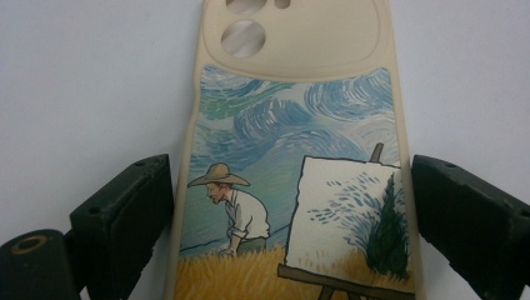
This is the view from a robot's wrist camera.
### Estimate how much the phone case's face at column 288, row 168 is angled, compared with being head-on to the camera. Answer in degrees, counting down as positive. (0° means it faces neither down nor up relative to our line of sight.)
-14

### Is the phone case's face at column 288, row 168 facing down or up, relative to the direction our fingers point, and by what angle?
36 deg up

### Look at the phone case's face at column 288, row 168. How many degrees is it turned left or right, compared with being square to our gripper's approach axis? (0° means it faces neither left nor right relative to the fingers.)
3 deg left

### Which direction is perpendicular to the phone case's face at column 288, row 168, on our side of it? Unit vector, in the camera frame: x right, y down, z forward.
x=-0.04, y=-0.31, z=-0.95

